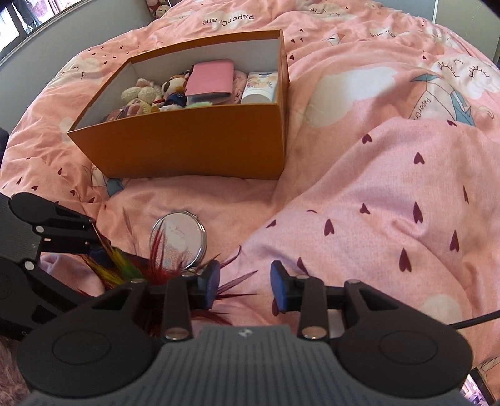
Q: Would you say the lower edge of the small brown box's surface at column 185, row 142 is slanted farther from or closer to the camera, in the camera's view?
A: farther
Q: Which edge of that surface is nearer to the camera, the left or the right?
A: right
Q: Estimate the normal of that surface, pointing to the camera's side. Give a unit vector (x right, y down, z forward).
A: (-0.14, 0.87, -0.47)
